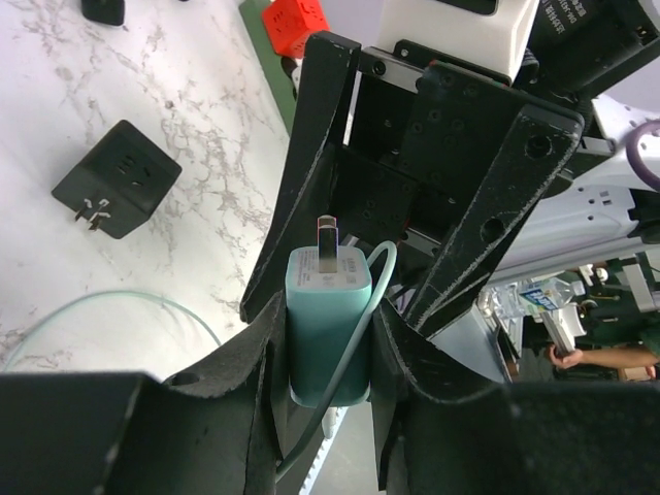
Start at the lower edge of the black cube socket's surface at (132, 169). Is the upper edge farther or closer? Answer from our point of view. Farther
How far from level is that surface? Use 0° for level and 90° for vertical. 4°
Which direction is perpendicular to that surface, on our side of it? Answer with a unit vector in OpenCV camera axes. (0.70, -0.27, -0.66)
